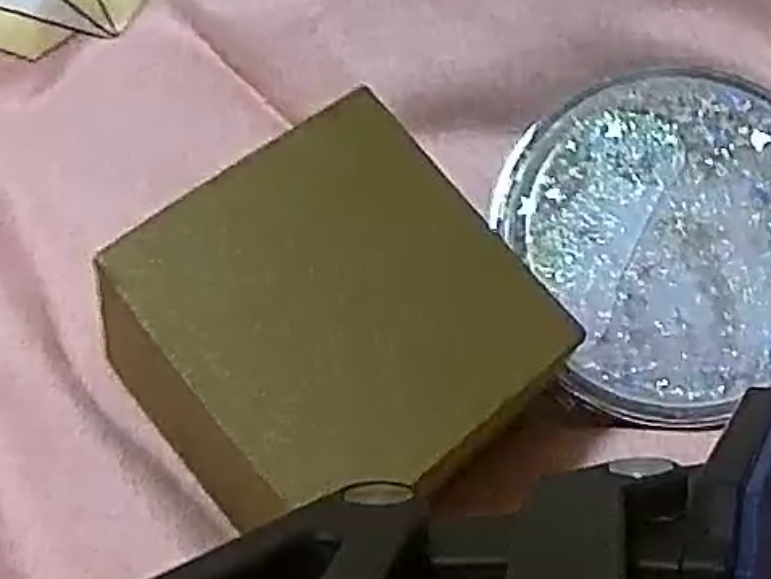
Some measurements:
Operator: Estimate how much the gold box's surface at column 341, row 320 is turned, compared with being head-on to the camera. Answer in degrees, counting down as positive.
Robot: -22
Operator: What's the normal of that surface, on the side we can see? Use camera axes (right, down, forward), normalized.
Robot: (0.14, -0.39, -0.91)
